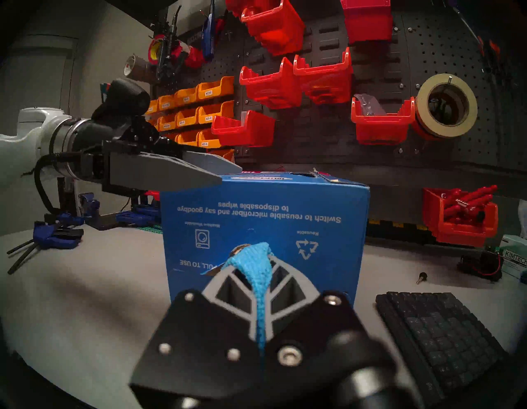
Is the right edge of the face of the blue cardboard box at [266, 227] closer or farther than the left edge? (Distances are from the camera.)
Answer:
Closer
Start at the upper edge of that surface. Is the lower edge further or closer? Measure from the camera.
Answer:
Further
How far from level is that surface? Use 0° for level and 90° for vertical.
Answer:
90°
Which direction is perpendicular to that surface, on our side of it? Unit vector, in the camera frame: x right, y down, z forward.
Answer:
(-0.28, 0.17, -0.95)
